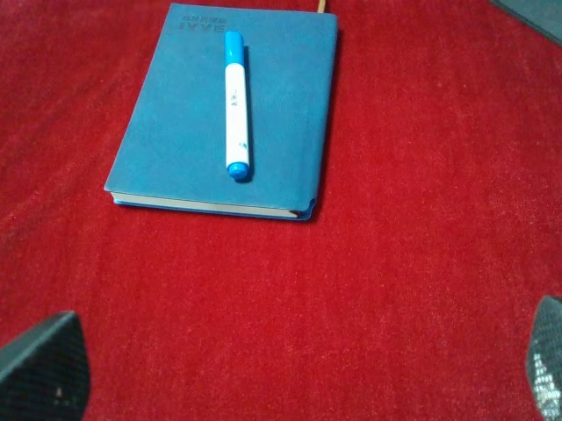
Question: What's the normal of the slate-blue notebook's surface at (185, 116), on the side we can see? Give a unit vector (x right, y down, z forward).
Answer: [-0.03, -0.53, -0.85]

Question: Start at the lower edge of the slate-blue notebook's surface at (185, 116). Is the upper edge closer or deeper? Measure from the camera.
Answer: deeper

